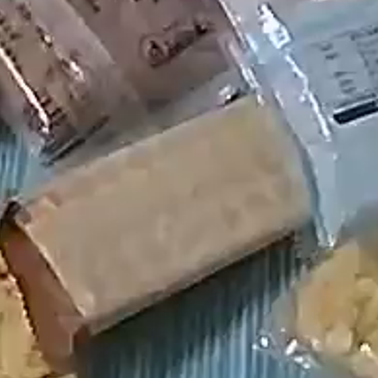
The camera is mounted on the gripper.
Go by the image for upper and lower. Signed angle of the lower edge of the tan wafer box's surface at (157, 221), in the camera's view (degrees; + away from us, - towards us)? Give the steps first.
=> Normal (right, down, forward): (0.01, -0.42, -0.91)
Result: -23
